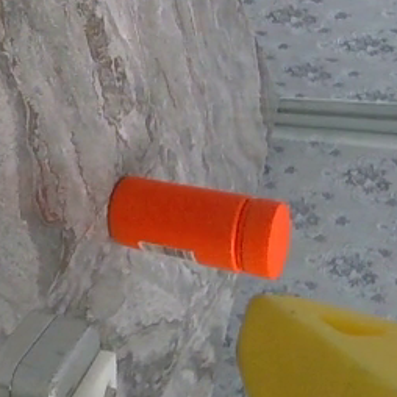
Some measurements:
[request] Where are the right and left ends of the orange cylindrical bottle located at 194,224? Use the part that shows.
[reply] 288,246 and 109,204
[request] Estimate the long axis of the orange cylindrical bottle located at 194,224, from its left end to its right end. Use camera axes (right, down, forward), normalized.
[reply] (0.92, 0.18, -0.34)
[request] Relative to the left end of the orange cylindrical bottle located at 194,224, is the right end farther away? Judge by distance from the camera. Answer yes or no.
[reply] No.
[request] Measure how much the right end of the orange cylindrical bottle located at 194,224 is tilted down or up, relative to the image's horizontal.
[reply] Down by 13°.
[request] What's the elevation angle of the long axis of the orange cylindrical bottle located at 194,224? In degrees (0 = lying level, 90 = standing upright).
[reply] 88°.
